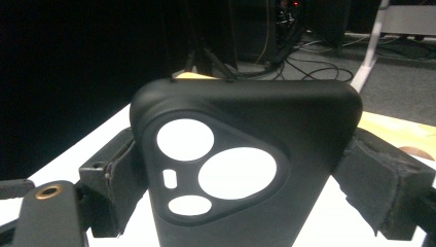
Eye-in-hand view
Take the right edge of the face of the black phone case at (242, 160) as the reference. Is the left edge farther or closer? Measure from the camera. closer
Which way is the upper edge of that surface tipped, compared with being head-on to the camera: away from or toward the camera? toward the camera
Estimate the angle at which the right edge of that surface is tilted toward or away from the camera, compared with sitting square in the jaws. away from the camera by 5°
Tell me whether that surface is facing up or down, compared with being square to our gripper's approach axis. down
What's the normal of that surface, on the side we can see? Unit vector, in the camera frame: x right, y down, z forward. x=0.09, y=0.49, z=-0.86
